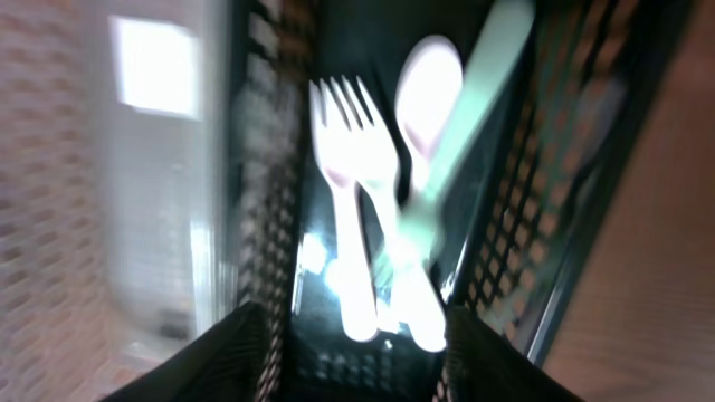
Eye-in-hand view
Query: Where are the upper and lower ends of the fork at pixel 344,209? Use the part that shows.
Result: 324,80 and 365,341
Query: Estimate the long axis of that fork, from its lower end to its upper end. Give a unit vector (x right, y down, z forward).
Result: [-0.14, -0.94, -0.33]
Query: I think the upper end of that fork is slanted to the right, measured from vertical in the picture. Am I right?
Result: No.
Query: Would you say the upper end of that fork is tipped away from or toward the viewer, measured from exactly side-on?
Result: Toward.
